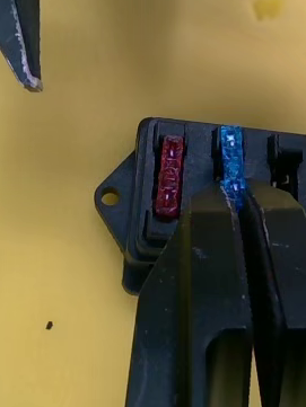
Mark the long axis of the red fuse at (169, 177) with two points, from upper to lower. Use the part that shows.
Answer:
(174, 135) and (165, 218)
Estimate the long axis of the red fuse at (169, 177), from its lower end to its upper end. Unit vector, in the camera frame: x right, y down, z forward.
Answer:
x=0.11, y=-0.97, z=0.21
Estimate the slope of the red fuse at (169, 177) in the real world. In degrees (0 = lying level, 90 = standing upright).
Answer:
1°
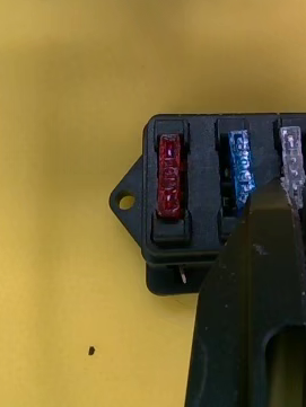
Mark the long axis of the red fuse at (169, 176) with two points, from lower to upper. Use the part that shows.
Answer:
(169, 219) and (170, 134)
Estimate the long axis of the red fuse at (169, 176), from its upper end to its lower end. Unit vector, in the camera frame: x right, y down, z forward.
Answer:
x=-0.01, y=0.97, z=-0.25
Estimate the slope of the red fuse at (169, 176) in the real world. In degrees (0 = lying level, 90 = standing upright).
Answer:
4°
